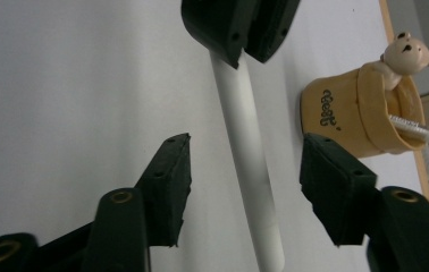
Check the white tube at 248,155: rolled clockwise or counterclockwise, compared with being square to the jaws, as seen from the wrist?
counterclockwise
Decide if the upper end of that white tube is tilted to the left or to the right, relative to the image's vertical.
to the left
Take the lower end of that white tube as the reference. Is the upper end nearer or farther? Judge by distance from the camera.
nearer
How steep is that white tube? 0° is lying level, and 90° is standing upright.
16 deg
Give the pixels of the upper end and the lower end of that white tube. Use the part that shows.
225,49 and 273,271
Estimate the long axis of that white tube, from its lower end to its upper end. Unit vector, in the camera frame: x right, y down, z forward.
(-0.23, -0.95, -0.21)
